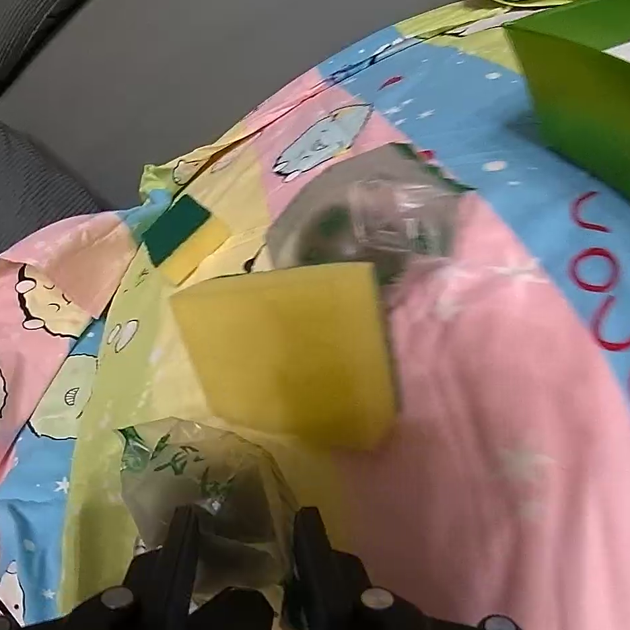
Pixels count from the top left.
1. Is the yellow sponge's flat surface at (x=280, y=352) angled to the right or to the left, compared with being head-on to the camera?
Left
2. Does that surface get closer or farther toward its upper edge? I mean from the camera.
Closer
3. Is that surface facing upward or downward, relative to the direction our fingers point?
Down
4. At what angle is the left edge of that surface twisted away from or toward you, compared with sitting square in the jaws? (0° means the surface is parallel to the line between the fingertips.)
Away by 36°
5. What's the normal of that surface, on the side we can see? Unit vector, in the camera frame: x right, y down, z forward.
x=-0.47, y=0.34, z=-0.81
